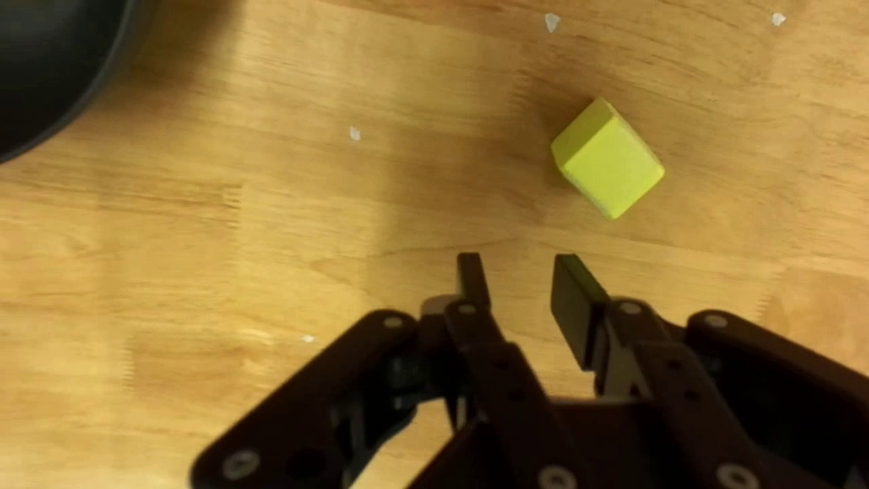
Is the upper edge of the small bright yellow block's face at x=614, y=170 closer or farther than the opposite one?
Closer

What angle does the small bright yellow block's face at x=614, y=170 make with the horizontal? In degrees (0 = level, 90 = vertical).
7°

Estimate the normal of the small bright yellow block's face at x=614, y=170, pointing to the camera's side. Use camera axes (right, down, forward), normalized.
x=-0.07, y=0.42, z=-0.90

